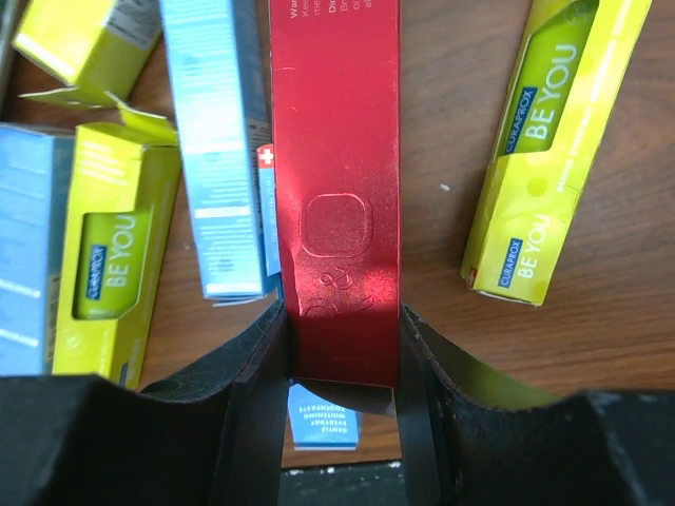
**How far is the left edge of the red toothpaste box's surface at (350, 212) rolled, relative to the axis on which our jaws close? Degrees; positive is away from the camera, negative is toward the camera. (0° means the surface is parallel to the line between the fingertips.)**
10

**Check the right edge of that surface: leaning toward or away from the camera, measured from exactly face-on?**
toward

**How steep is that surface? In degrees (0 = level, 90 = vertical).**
5°

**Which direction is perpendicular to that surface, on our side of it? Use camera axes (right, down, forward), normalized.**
(-0.20, 0.15, -0.97)

